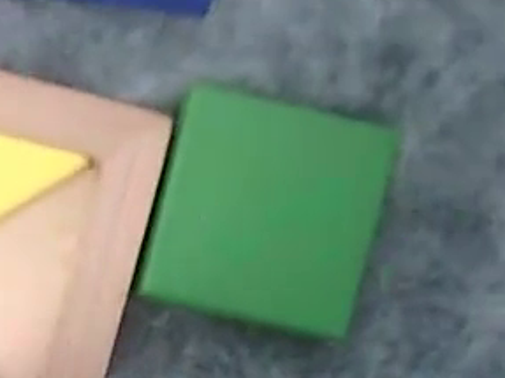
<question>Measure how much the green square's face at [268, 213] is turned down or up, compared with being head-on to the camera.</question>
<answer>8° up</answer>
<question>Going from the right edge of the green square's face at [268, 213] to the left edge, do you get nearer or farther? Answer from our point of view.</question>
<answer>nearer</answer>
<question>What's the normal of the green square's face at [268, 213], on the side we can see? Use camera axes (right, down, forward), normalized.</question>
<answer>x=0.26, y=-0.16, z=-0.95</answer>
